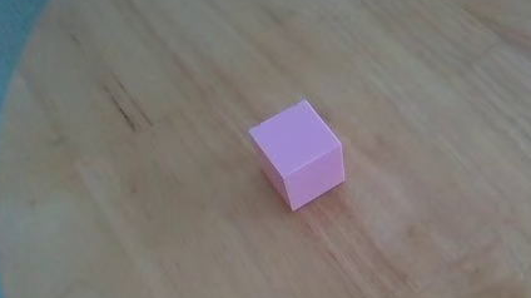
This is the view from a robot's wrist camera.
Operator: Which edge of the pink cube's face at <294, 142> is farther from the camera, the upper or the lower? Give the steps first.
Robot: Normal (right, down, forward): (-0.19, -0.56, -0.81)
Result: upper
